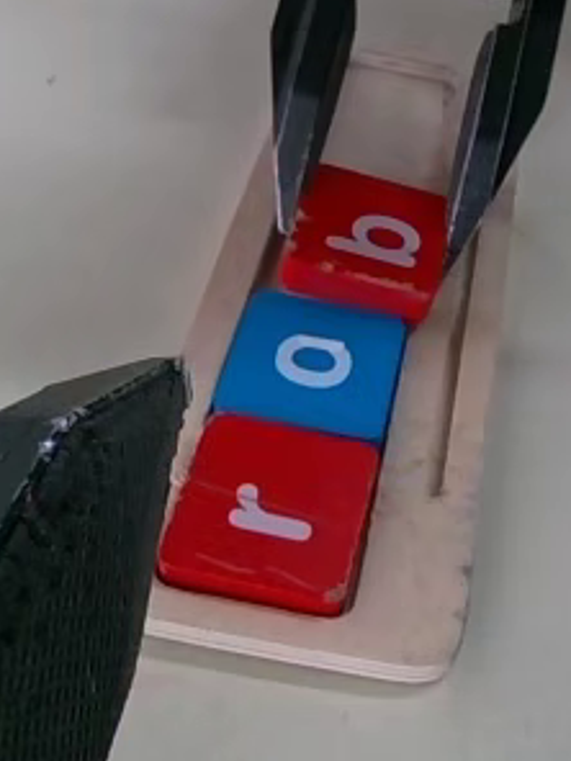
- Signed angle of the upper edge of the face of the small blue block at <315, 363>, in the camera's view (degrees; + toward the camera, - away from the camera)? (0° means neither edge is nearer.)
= -39
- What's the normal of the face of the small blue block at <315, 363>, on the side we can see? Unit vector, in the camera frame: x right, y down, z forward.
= [0.05, -0.62, -0.78]
